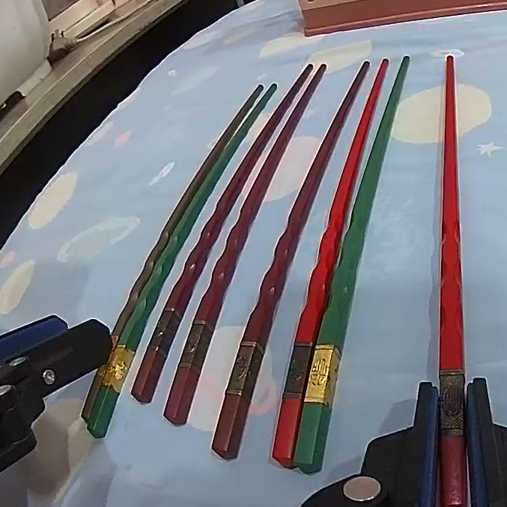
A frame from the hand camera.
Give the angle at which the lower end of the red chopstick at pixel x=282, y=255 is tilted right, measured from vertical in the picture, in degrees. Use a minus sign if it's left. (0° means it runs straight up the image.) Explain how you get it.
Ends: lower x=221, y=457; upper x=367, y=61
Result: -20

